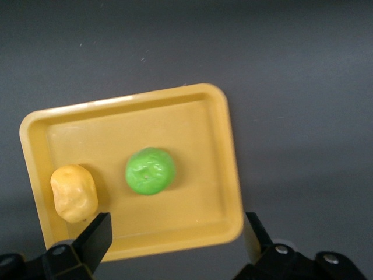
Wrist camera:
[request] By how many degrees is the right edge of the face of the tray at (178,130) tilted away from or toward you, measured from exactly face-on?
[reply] Toward by 2 degrees
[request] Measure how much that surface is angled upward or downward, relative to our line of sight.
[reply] Down by 3 degrees
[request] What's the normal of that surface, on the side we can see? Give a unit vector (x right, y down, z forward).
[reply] [0.00, 0.10, -1.00]
